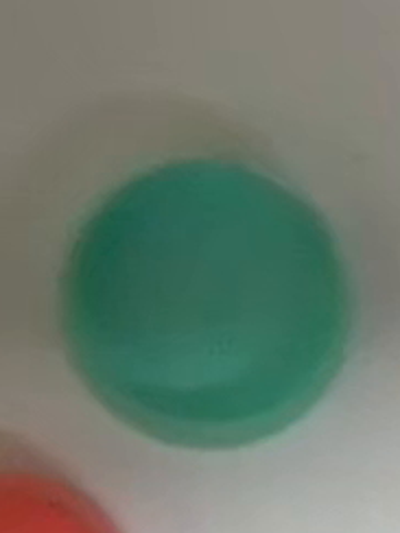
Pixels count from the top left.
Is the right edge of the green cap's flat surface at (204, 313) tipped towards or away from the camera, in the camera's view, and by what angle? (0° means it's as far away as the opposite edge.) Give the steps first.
Normal (right, down, forward): [-0.06, 0.10, -0.99]
Result: 4° towards
